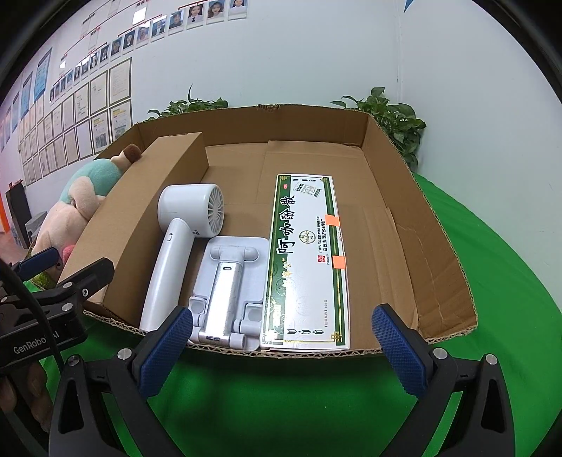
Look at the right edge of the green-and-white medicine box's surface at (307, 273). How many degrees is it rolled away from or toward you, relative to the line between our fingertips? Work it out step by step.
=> Normal (right, down, forward): x=0.00, y=-0.62, z=-0.79
Line between the fingertips: x=1.00, y=0.00, z=0.00
Result: 0 degrees.
